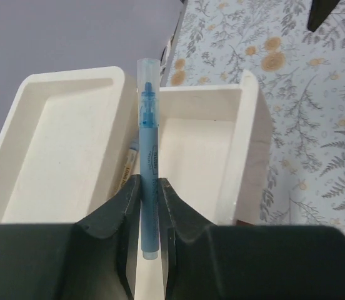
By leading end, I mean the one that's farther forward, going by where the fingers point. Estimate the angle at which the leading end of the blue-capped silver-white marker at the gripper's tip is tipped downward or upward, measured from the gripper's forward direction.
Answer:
Up by 42°.
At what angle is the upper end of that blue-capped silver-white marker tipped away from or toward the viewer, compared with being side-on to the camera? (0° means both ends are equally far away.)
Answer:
Toward by 4°.
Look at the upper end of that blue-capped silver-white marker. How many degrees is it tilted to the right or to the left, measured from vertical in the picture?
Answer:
0°.
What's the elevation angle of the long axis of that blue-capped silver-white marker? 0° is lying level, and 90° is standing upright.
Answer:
20°.
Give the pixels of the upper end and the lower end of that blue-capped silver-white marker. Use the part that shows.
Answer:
column 149, row 59 and column 149, row 259
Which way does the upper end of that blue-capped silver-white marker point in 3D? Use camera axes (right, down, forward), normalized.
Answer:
[0.00, -1.00, -0.03]
